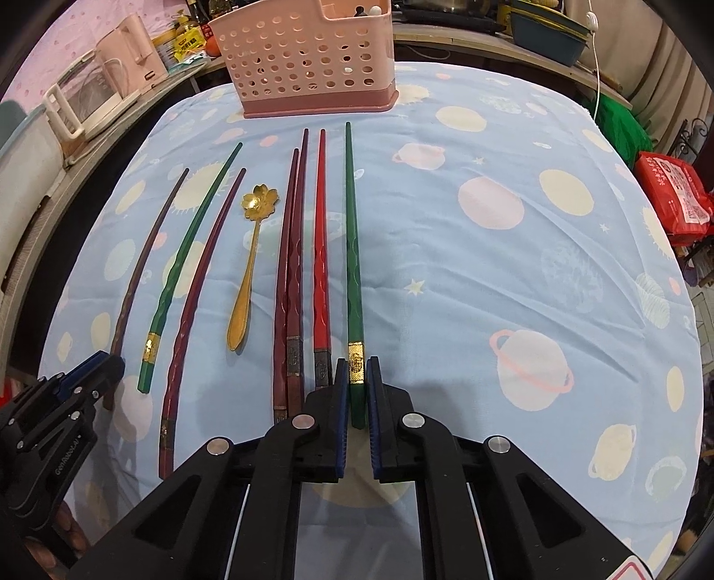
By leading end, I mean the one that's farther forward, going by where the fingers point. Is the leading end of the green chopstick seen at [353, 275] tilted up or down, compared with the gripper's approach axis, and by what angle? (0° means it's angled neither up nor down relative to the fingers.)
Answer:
Up by 48°.
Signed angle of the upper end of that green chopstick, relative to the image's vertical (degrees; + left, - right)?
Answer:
2
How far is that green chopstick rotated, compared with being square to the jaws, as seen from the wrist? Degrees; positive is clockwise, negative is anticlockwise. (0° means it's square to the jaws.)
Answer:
-3
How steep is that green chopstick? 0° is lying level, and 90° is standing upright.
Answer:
1°.
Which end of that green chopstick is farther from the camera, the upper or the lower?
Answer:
Upper.
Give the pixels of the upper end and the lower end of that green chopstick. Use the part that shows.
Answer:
[348, 122] and [359, 429]
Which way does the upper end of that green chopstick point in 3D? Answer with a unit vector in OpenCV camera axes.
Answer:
[-0.04, -0.87, 0.48]
